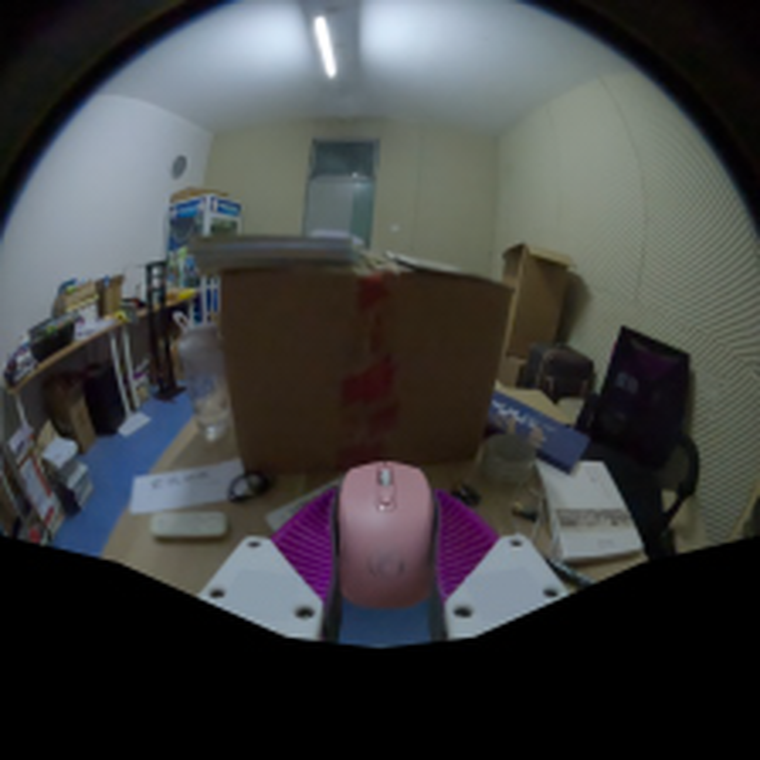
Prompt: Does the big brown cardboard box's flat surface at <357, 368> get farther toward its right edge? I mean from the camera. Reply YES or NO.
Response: YES

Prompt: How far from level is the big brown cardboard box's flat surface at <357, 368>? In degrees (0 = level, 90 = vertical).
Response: 89°

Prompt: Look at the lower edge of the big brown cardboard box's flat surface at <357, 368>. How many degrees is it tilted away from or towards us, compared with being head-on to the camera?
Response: 21° away

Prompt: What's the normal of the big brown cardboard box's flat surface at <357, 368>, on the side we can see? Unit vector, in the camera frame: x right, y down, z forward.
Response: x=0.21, y=0.40, z=-0.89

